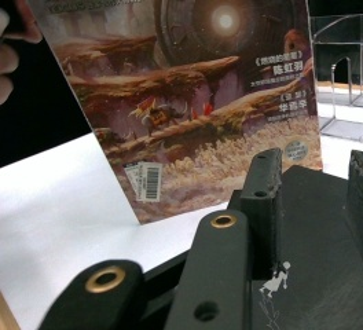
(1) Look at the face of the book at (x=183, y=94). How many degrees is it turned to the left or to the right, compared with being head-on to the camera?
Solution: 3 deg left
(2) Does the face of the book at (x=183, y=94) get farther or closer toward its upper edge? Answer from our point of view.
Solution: closer
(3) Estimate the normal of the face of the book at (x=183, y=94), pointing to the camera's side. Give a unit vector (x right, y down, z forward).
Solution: [-0.04, 0.43, -0.90]
